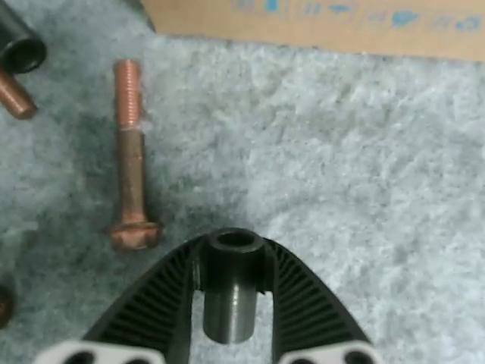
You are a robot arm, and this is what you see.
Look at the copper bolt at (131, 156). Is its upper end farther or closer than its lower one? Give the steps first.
Ends: upper (128, 59); lower (133, 249)
Axis, lower to upper (right, down, forward): x=-0.07, y=-0.99, z=0.16
Result: Farther
